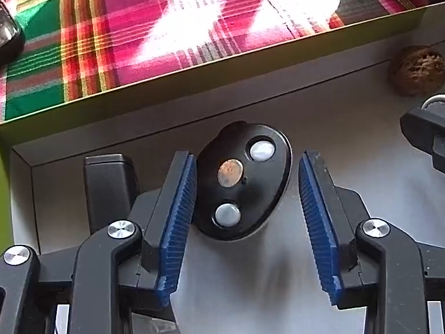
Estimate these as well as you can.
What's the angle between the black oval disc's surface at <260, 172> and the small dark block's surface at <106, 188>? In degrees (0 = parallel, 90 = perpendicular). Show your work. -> Normal (right, down, forward): [-0.32, -0.40, -0.86]
Other normal: [0.16, -0.39, -0.91]
Result: 28°.
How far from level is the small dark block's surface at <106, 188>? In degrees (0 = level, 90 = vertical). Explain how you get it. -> Normal (right, down, forward): [0.16, -0.39, -0.91]
Up: [-0.02, -0.41, -0.91]
Result: 11°.
